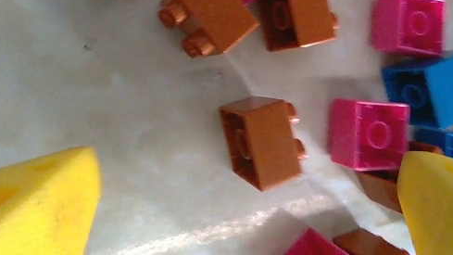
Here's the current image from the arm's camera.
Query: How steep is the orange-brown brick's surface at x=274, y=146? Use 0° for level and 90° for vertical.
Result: 2 deg.
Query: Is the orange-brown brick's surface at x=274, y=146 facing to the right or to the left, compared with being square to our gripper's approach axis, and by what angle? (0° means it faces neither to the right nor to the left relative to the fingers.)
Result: Right by 24 deg.
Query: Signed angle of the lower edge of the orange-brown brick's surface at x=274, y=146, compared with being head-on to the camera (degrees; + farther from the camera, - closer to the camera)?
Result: 11
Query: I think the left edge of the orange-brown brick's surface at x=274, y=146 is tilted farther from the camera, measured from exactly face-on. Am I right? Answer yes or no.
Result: No.
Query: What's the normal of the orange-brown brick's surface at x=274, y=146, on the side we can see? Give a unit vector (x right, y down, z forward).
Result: [0.29, 0.14, -0.95]
